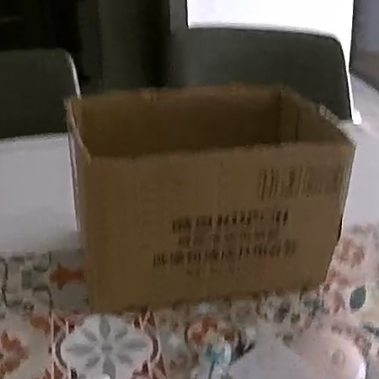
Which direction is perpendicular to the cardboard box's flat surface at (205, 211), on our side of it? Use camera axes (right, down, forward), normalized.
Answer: [0.28, 0.50, -0.82]
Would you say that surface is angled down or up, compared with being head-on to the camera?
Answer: Down
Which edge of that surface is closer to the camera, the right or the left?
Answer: Left
